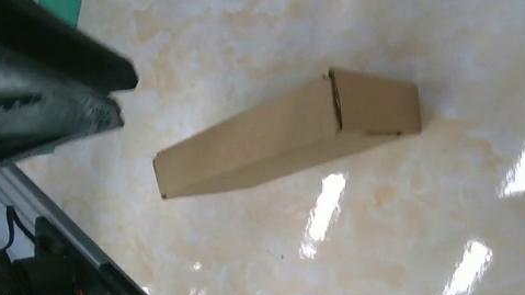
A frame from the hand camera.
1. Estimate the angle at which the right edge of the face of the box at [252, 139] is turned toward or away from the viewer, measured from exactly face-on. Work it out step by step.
Normal (right, down, forward): (-0.65, 0.01, -0.76)
Result: 42 degrees toward
